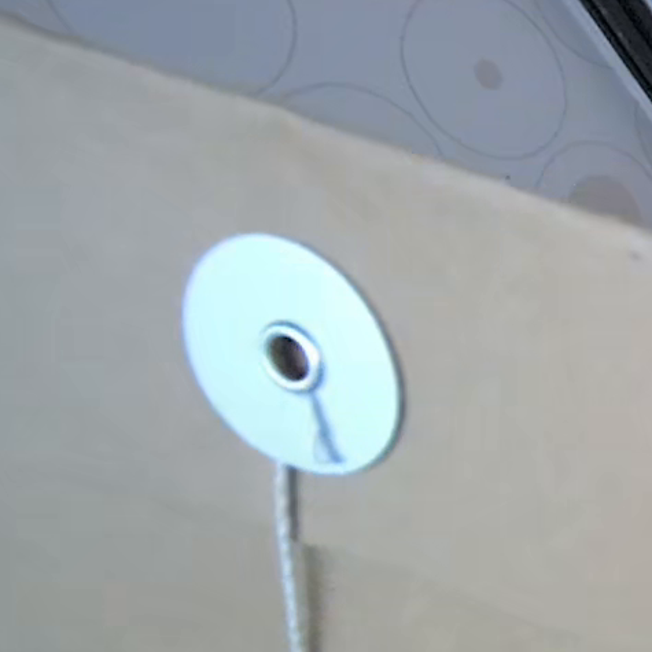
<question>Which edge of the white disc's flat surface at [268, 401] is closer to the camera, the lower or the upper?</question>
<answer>The upper edge</answer>
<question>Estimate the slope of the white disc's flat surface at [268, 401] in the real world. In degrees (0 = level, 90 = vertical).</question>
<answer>59°</answer>
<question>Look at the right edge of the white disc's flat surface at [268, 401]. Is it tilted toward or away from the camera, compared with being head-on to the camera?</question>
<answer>Toward the camera</answer>
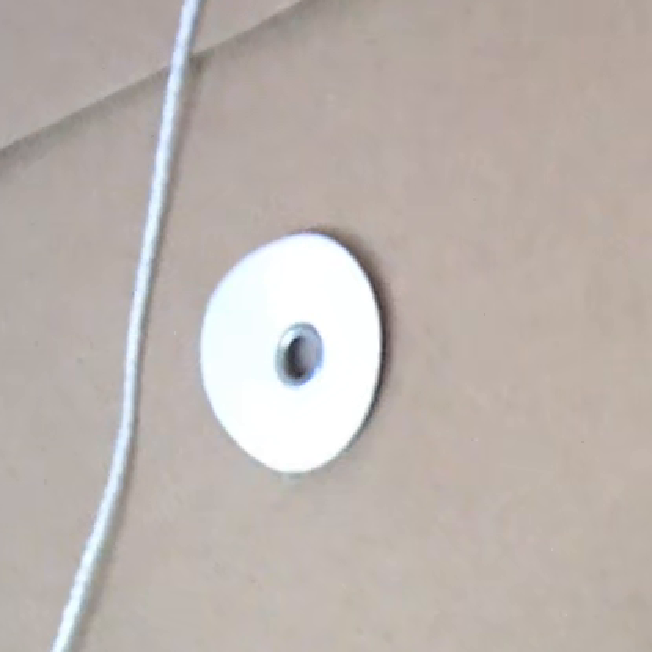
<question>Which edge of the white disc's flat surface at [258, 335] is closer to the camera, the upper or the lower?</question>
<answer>The lower edge</answer>
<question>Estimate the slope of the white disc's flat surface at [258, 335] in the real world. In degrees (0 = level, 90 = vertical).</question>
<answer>1°</answer>
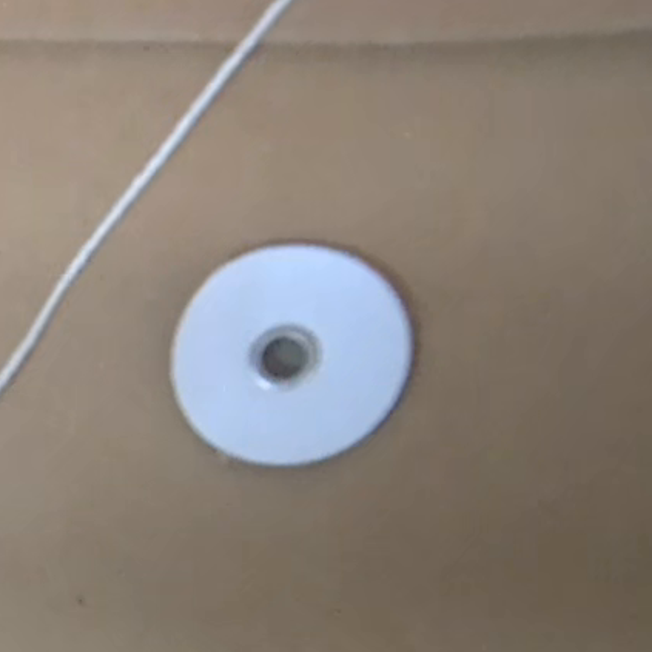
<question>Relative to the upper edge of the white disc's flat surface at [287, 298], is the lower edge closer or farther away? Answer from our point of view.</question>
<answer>Closer</answer>
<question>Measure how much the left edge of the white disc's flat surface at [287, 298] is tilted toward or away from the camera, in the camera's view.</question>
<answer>Away from the camera by 5°</answer>
